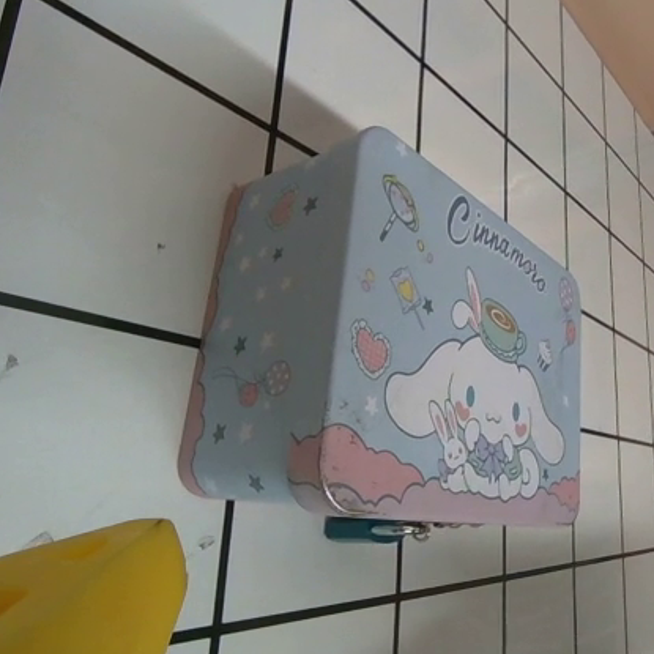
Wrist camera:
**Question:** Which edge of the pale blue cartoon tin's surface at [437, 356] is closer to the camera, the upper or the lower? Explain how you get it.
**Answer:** Normal (right, down, forward): x=0.69, y=-0.12, z=-0.72
Result: lower

